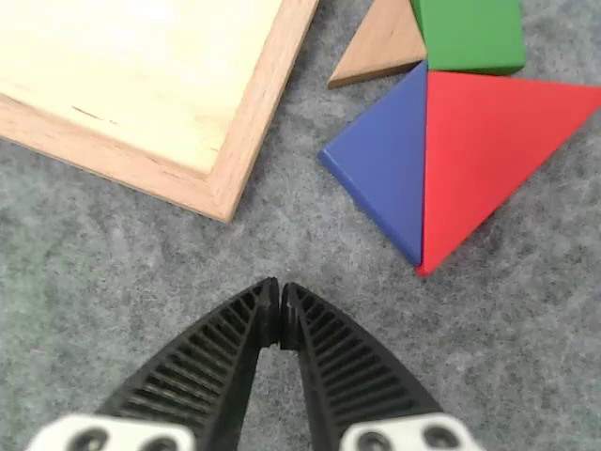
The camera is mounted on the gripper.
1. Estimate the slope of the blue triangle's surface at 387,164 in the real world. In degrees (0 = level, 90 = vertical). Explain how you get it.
Normal (right, down, forward): (0.15, -0.09, -0.98)
Up: (0.09, -0.09, -0.99)
Result: 3 degrees
